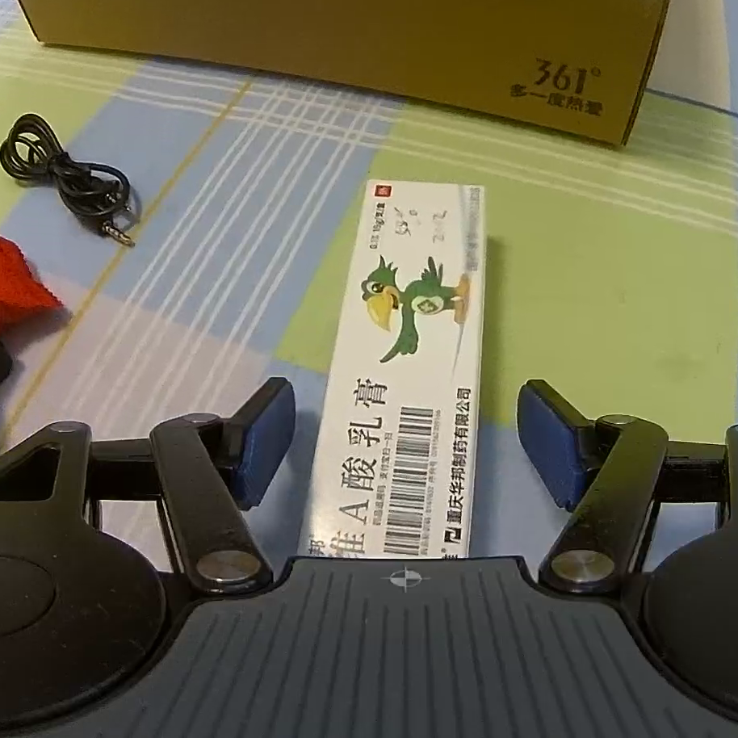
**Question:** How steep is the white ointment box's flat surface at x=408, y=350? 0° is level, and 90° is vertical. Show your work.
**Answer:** Normal (right, down, forward): [-0.06, -0.42, -0.90]
Up: [-0.08, -0.41, -0.91]
Result: 2 deg

